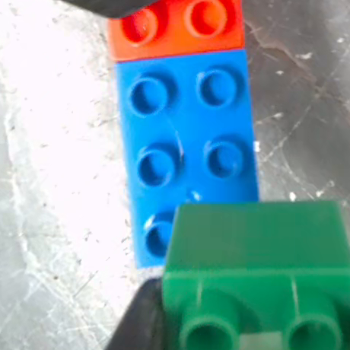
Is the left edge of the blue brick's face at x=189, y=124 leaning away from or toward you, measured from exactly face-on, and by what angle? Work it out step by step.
Normal (right, down, forward): x=-0.12, y=0.32, z=-0.94
Result: Away by 6°

